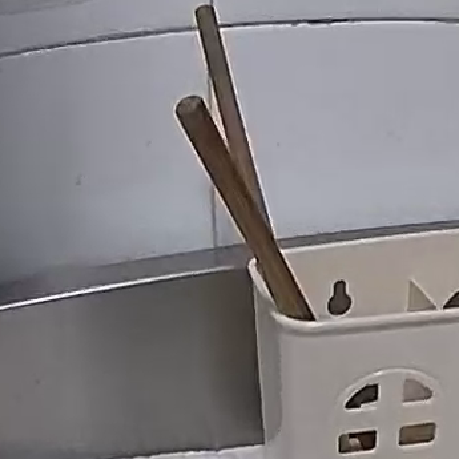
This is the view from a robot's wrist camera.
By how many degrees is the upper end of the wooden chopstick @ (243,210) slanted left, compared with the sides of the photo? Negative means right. 28
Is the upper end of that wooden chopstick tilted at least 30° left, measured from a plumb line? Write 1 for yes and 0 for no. 0
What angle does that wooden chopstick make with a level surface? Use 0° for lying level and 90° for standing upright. 62°
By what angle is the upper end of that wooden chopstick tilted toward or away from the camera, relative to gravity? toward the camera by 20°
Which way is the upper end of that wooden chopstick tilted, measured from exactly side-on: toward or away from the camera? toward the camera
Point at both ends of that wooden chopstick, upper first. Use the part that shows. (184,97) and (304,324)
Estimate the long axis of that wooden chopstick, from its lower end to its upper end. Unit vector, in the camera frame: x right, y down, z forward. (-0.39, -0.69, -0.61)
